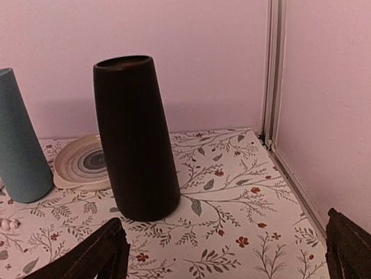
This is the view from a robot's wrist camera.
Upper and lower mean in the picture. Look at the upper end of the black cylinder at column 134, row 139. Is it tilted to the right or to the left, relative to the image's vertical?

Left

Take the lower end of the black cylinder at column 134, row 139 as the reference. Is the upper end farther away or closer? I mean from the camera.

Closer

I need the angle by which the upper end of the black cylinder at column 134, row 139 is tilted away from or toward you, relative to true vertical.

Away by 3°

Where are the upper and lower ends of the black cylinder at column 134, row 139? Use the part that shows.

column 122, row 56 and column 154, row 220

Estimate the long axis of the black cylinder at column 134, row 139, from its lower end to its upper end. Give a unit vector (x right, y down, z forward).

x=-0.09, y=-0.89, z=-0.45

